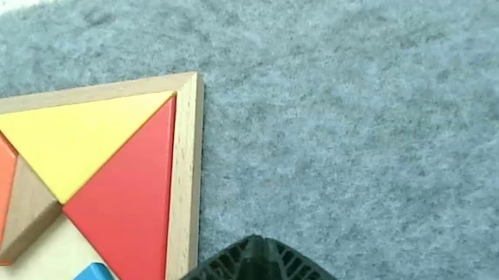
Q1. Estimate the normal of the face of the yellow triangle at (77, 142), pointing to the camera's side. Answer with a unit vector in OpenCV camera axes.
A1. x=-0.27, y=-0.38, z=-0.88

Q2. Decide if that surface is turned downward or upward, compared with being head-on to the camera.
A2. upward

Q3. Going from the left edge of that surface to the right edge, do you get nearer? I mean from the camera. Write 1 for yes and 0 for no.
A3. 1

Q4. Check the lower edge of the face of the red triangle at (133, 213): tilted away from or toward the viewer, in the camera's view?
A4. toward the viewer

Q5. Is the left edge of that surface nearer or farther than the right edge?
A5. farther

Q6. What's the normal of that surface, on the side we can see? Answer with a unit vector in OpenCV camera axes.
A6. x=-0.26, y=-0.38, z=-0.89

